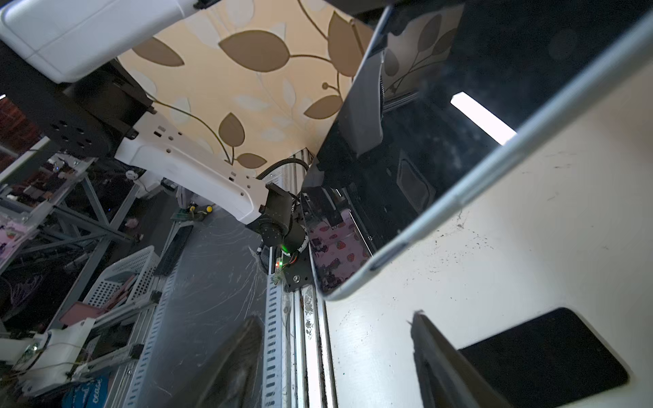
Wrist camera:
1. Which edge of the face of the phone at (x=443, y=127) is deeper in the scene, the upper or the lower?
upper
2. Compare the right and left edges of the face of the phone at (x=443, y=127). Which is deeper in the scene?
left
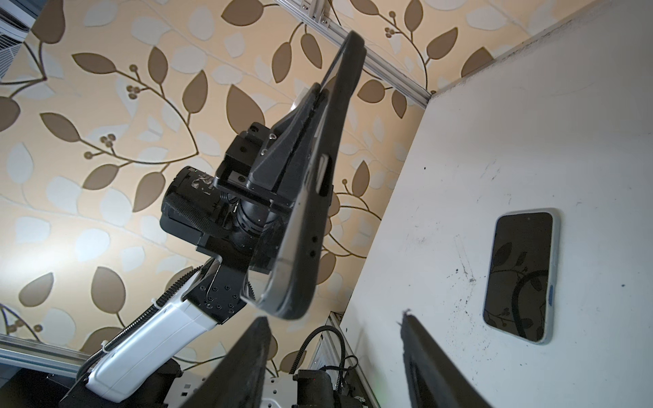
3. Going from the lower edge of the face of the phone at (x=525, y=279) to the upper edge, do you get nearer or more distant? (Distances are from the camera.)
more distant
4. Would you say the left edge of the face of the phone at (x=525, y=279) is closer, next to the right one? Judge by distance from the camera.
no
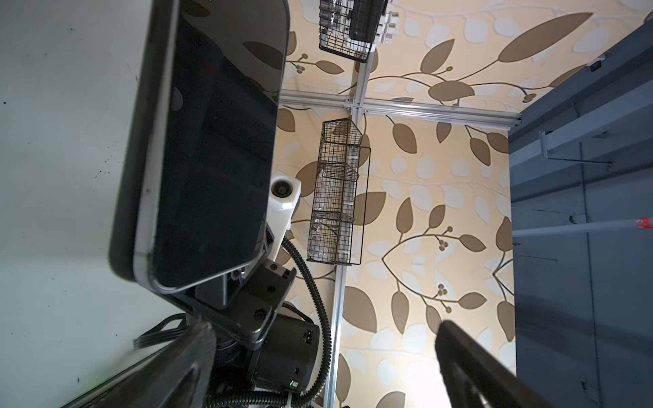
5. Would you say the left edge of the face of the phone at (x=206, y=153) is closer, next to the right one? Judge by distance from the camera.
yes
